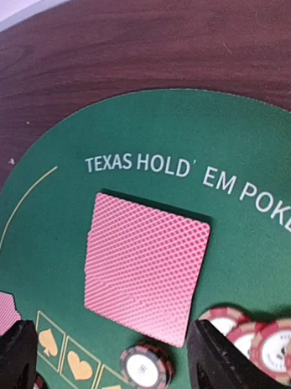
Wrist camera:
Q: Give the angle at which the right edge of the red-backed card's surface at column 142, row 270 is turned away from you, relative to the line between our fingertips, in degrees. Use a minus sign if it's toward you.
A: -40
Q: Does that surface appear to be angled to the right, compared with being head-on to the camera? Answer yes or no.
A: No
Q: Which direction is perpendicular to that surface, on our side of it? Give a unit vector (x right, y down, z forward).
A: x=-0.54, y=0.01, z=-0.84
